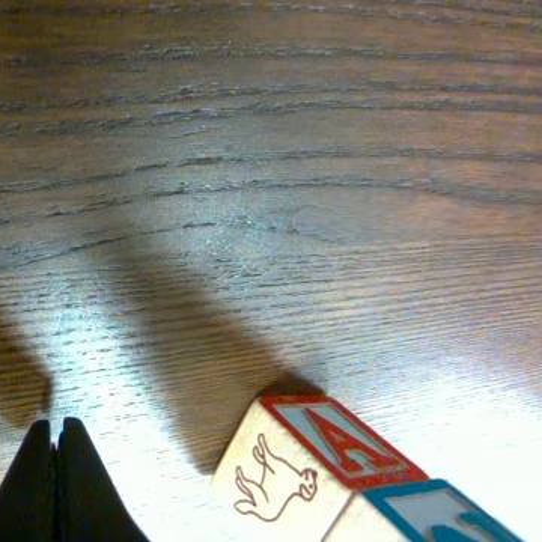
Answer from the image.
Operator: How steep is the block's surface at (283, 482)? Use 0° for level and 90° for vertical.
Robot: 87°.
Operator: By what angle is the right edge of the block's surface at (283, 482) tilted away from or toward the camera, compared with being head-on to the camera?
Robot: Toward by 47°.
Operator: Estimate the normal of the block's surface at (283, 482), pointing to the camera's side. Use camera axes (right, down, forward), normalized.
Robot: (-0.72, -0.07, -0.69)
